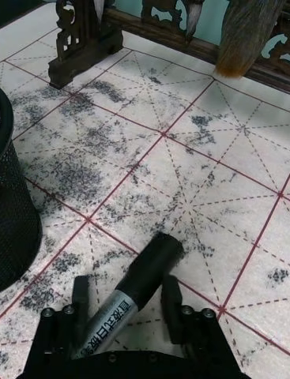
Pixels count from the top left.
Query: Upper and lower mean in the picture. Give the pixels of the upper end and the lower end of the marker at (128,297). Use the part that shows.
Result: (174,238) and (78,362)
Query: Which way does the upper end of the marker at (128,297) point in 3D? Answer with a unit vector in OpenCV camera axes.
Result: (0.57, -0.61, 0.56)
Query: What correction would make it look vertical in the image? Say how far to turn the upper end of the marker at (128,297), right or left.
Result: Turn it 38 degrees left
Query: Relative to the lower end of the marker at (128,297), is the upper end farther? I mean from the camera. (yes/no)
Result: Yes
